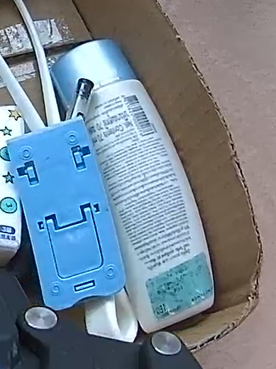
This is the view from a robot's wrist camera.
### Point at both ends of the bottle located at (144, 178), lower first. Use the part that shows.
(177, 322) and (91, 39)

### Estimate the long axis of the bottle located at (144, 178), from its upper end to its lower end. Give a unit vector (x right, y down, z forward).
x=0.32, y=0.92, z=-0.24

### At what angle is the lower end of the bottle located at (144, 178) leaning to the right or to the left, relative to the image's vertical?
Right by 17 degrees.

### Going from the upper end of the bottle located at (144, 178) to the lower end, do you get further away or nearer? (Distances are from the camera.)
Nearer.

